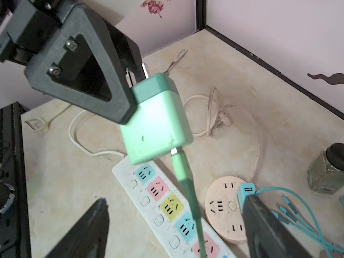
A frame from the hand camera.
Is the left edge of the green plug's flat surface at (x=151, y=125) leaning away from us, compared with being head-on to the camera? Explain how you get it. Normal (right, down, forward): (-0.35, -0.01, -0.94)
Result: Yes.
